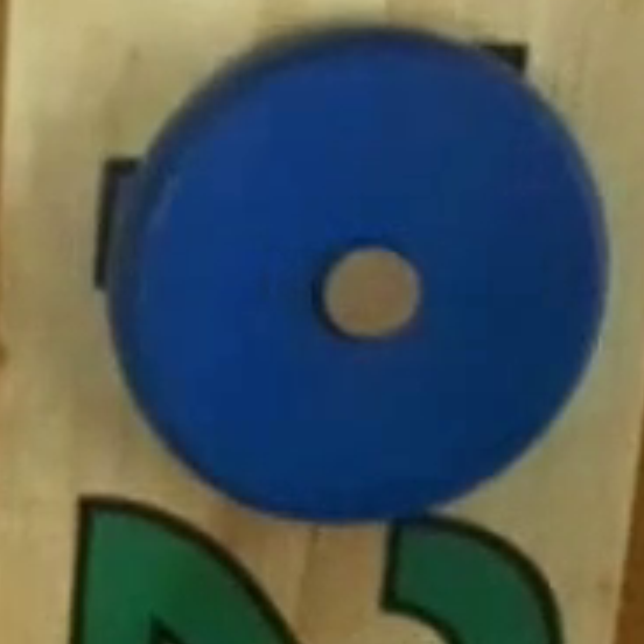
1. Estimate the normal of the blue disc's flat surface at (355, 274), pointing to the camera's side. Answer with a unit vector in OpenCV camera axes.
x=0.22, y=0.26, z=-0.94
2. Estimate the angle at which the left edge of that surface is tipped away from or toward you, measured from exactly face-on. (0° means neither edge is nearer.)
14 degrees toward
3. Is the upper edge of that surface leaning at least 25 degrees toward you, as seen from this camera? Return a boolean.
false
